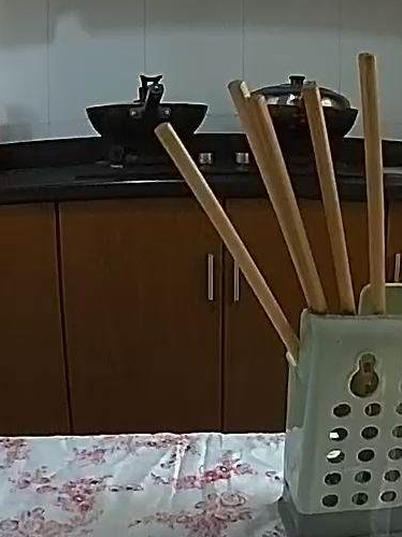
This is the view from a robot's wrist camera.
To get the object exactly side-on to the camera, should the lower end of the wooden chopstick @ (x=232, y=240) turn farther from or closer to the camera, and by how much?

turn it closer to the camera by 31°

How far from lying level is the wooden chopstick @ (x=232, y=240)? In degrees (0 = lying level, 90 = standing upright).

54°

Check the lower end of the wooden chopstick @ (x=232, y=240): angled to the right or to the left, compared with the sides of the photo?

right

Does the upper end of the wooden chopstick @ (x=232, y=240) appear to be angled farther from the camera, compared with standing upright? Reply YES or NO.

NO

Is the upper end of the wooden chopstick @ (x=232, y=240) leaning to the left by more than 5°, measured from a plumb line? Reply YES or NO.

YES

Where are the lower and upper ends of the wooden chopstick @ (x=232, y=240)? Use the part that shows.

(x=301, y=357) and (x=160, y=124)

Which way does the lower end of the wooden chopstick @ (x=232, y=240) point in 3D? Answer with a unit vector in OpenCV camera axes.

x=0.47, y=0.73, z=0.50

